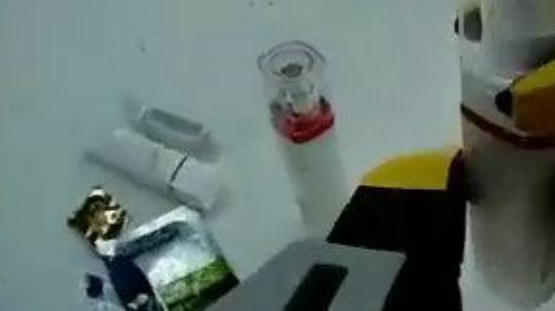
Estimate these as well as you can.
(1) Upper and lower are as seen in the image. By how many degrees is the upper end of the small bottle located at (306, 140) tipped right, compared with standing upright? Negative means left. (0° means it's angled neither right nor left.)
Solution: -1
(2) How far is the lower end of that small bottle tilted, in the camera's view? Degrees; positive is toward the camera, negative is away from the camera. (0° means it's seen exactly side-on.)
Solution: -41
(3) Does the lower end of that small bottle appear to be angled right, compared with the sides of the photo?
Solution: Yes.
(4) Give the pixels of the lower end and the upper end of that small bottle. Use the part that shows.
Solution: (334, 234) and (288, 43)
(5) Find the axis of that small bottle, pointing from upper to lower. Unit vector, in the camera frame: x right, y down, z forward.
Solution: (0.20, 0.74, 0.64)
